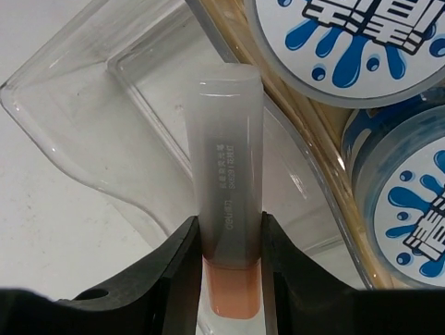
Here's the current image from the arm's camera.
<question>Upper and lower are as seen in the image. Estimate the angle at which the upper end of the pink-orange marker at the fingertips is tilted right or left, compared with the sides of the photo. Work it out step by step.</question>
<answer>Ends: upper (x=223, y=64); lower (x=233, y=319)
Result: Left by 2°.</answer>
